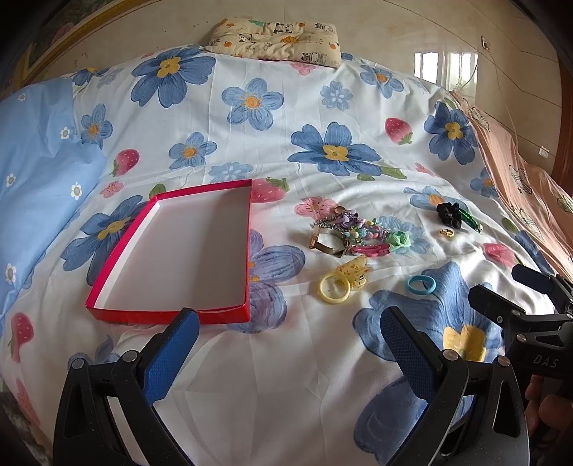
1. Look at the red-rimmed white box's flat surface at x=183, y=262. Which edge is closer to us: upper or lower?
the lower edge
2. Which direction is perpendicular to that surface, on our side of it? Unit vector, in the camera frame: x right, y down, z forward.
[-0.04, -0.79, -0.61]
